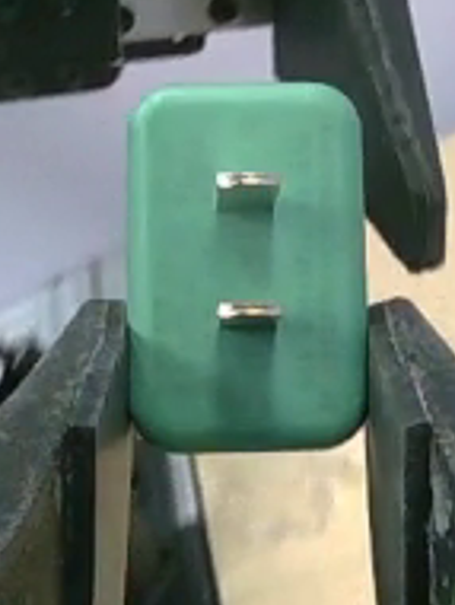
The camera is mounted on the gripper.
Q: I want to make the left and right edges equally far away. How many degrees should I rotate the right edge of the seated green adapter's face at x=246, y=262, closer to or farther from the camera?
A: turn it closer to the camera by 2°
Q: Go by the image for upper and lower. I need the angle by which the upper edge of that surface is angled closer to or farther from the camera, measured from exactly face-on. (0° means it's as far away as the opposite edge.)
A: farther by 9°
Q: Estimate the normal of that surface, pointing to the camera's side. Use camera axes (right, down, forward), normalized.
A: (0.01, -0.13, -0.99)
